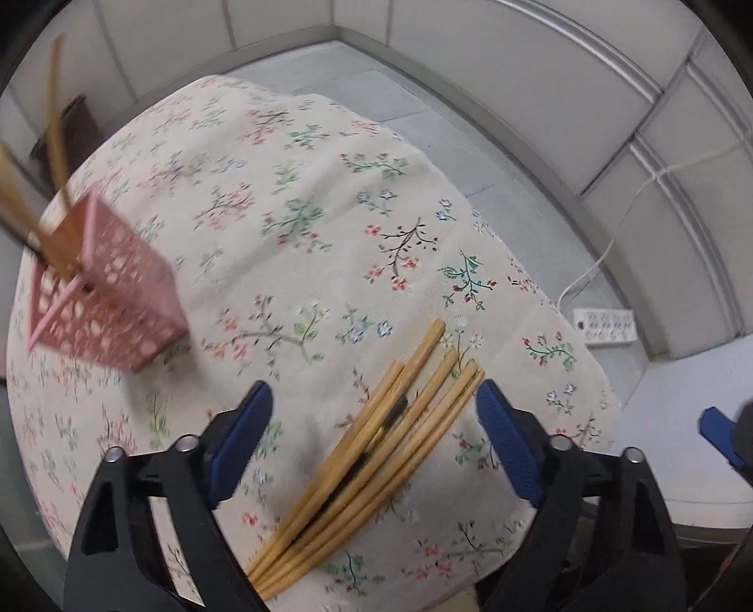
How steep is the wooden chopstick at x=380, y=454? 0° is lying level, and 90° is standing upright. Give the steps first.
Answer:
Ends: lower x=296, y=548; upper x=456, y=350
Axis, upper to lower (right, down, forward): [-0.60, 0.74, -0.29]
Up: [0.05, -0.31, -0.95]
Result: 0°
